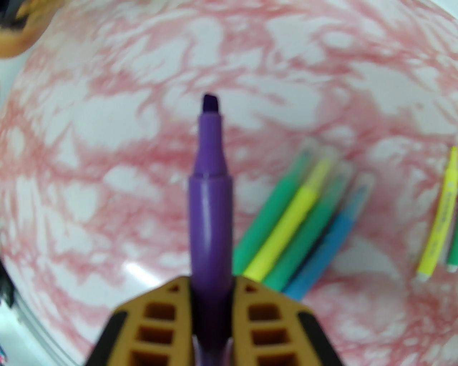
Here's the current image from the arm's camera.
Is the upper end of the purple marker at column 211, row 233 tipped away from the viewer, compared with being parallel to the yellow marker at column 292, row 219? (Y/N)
N
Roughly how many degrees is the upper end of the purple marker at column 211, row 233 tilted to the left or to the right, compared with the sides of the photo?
left by 1°
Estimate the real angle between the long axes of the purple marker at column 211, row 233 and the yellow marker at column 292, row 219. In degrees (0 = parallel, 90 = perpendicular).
35°
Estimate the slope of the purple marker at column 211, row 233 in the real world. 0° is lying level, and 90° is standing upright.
13°
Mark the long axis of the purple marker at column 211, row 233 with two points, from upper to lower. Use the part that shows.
column 209, row 94 and column 214, row 365
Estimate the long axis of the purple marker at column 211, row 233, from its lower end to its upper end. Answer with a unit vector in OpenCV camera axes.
(-0.01, -1.00, -0.07)
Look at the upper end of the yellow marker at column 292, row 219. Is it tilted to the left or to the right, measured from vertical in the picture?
right
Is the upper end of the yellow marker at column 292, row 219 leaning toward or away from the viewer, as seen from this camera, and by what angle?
away by 6°
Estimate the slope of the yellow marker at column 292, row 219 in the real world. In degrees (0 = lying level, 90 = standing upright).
4°
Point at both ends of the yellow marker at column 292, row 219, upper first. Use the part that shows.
column 328, row 155 and column 250, row 280
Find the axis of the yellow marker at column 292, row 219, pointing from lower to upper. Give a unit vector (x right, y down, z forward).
(0.55, -0.83, 0.08)
